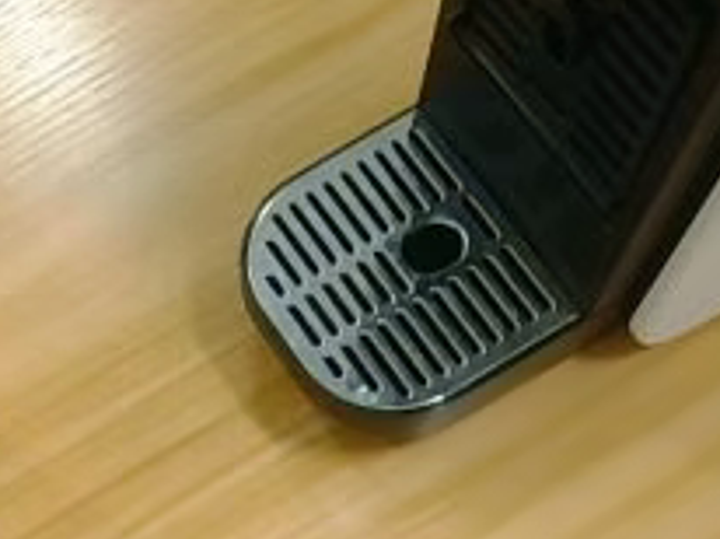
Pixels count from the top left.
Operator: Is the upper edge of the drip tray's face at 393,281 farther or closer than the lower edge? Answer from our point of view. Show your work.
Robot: Normal (right, down, forward): [0.12, -0.59, -0.80]
Result: Farther
